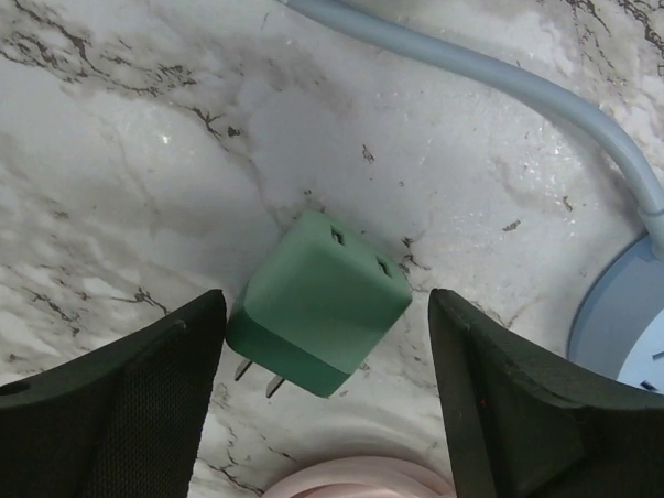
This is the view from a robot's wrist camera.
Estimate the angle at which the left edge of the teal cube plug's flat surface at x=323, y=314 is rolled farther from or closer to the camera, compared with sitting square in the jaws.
4 deg closer

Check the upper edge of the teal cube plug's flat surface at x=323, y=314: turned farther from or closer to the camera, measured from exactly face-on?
Closer

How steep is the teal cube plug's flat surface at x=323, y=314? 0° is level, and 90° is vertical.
6 deg

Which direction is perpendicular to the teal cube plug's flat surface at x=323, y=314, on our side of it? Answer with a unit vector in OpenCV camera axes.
x=0.05, y=0.33, z=-0.94

